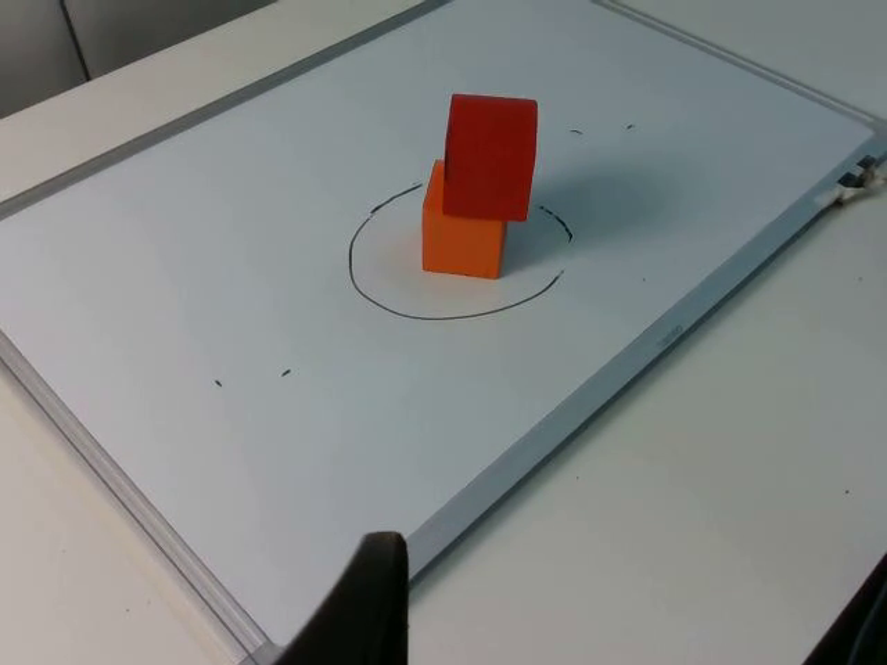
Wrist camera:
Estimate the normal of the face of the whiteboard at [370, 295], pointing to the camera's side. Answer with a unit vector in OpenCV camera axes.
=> [0.00, -0.67, -0.74]
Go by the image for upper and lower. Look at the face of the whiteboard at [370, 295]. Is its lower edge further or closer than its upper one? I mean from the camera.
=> Closer
